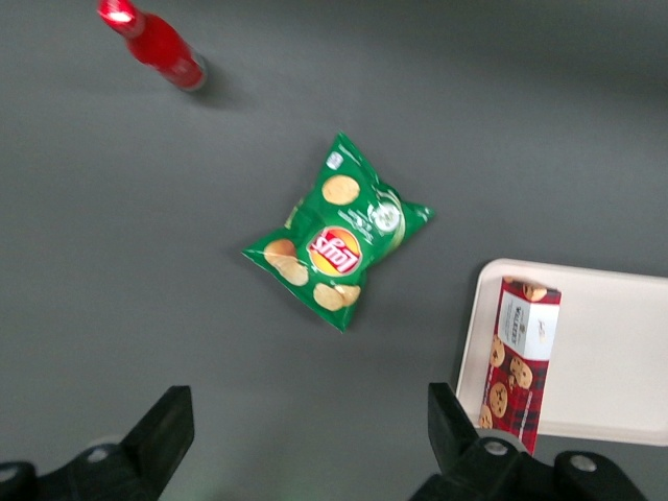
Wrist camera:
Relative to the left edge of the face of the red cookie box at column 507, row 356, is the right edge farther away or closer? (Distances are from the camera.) closer
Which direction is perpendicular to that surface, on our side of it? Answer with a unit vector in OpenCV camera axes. [-0.99, -0.05, -0.11]
